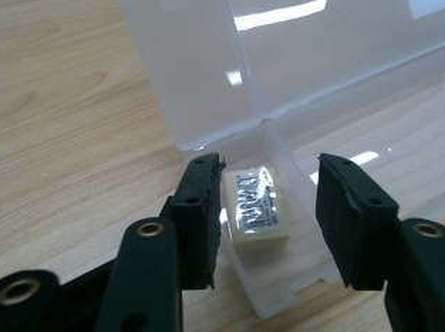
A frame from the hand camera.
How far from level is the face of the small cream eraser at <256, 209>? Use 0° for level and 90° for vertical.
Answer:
2°
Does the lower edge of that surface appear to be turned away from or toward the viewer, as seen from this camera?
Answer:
Toward
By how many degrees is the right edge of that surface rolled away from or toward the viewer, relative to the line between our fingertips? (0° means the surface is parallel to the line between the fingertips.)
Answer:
1° away
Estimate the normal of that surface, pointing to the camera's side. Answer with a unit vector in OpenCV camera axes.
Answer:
x=-0.03, y=-0.52, z=-0.85
